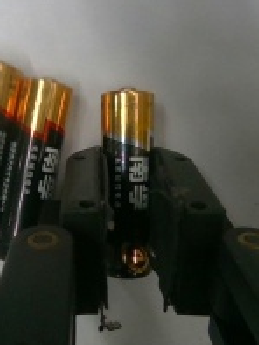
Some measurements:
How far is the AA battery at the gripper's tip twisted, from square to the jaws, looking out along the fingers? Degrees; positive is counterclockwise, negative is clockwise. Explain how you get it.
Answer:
Ends: upper column 126, row 88; lower column 129, row 277
Axis, lower to upper (right, down, forward): x=-0.02, y=-0.99, z=-0.14
Fingers: x=-0.11, y=-0.34, z=0.94
Result: 2
